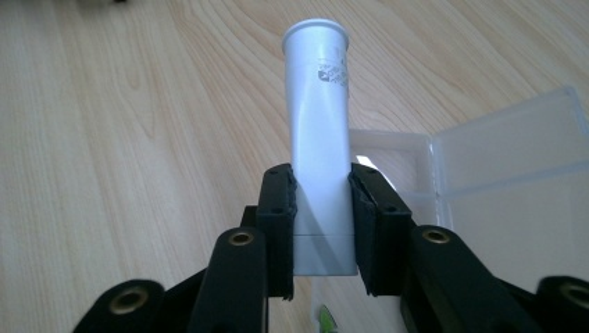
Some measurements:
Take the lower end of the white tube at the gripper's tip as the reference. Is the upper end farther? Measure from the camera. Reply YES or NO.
YES
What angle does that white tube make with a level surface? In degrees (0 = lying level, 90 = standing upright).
15 degrees
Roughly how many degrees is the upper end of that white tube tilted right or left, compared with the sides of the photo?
2 degrees left
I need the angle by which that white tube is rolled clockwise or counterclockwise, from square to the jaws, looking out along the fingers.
1 degree counterclockwise
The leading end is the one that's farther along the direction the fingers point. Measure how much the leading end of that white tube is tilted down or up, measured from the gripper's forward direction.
63 degrees up
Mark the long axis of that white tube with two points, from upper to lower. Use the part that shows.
x=318, y=19 and x=326, y=274
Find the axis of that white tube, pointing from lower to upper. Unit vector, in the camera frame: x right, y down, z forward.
(-0.02, -0.99, 0.16)
